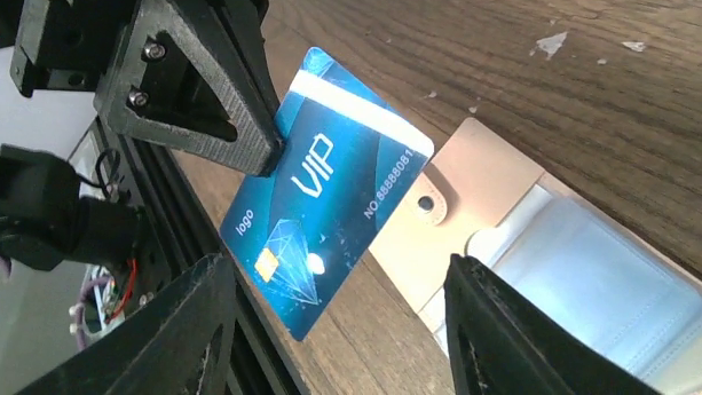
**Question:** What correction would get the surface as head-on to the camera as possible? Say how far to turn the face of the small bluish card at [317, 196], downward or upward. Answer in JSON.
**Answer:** {"turn": "up", "degrees": 11}

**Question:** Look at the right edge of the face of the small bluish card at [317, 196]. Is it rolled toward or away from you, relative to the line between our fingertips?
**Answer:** toward

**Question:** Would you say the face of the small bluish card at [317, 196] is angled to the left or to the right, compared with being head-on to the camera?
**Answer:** left

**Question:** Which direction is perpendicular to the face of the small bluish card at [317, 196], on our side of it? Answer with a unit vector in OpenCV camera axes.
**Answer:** (-0.56, 0.16, -0.81)

